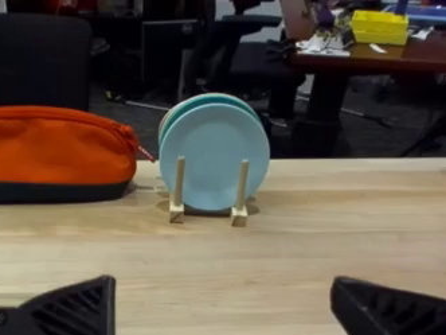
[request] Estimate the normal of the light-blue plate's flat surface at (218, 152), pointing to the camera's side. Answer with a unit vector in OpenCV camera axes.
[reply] x=0.10, y=0.31, z=-0.95
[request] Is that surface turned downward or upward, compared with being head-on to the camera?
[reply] down
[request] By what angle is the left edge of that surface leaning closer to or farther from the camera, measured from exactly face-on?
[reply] 5° closer
